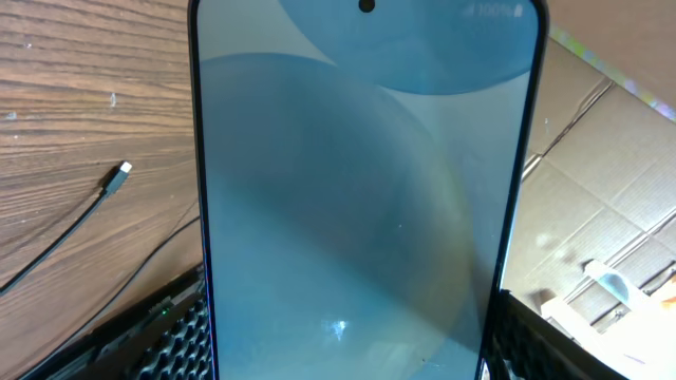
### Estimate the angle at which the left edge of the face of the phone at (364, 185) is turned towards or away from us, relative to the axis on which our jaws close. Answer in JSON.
{"direction": "away", "degrees": 3}

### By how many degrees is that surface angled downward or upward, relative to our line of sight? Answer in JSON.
{"direction": "down", "degrees": 15}

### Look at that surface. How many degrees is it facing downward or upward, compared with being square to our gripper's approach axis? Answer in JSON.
{"direction": "up", "degrees": 10}

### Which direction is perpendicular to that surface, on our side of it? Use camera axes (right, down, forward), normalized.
[-0.05, 0.27, -0.96]

